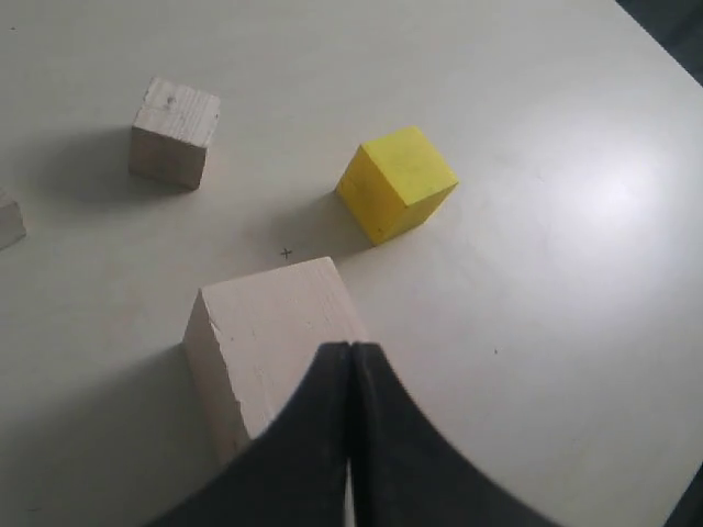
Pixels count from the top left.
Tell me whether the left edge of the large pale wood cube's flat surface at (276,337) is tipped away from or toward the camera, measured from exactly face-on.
Toward
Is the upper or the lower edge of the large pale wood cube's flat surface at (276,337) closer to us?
Lower
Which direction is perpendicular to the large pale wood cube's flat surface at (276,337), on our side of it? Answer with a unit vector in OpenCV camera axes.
[0.35, -0.47, -0.81]
